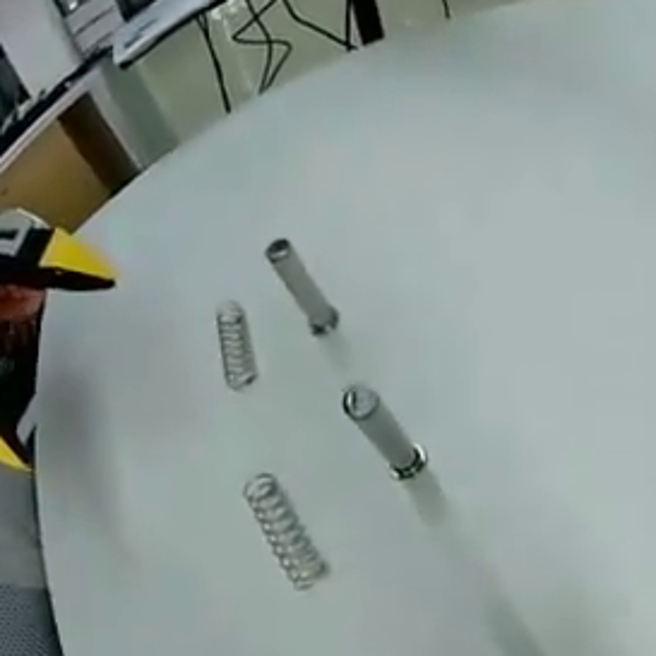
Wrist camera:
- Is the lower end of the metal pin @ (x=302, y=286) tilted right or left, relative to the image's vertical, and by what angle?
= Right by 33°.
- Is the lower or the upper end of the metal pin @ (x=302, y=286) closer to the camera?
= Upper.
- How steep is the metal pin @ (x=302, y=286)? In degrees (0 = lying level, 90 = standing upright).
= 87°.
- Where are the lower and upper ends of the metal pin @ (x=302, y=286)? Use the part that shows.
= (x=331, y=331) and (x=273, y=242)
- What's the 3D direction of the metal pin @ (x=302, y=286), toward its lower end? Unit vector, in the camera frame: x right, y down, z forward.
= (0.40, 0.58, 0.71)
